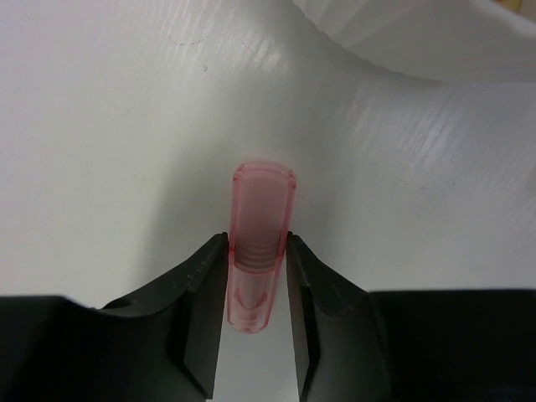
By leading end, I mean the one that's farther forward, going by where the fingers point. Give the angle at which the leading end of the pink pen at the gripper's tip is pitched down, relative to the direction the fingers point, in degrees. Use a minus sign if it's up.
-59
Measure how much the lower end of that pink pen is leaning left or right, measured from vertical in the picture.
6 deg left
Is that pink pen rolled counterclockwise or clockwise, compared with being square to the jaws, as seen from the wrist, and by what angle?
8 deg clockwise
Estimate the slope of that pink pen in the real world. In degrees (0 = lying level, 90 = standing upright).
1 deg
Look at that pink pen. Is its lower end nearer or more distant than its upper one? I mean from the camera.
more distant
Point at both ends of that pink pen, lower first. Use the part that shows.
(246, 333) and (266, 161)
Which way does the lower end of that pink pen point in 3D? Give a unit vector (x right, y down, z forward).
x=-0.11, y=0.94, z=0.32
